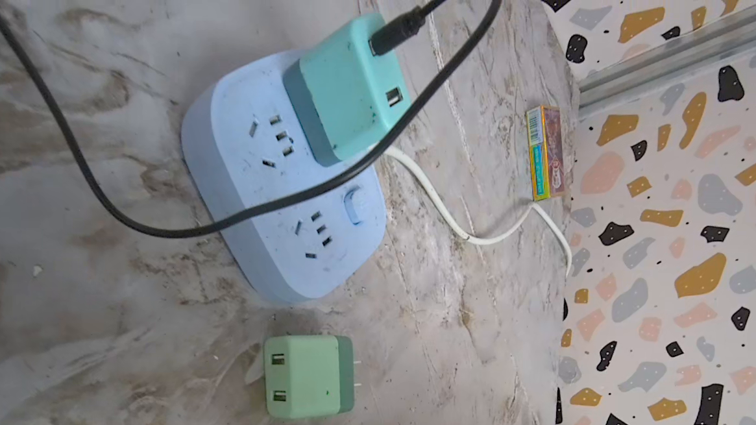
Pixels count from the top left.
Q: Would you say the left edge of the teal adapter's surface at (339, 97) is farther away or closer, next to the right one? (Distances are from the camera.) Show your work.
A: Normal (right, down, forward): [-0.50, 0.35, -0.79]
Result: Farther away.
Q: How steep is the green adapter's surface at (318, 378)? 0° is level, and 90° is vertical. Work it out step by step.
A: Normal (right, down, forward): [0.70, -0.22, -0.68]
Up: [0.77, -0.21, -0.61]
Result: 6 degrees.
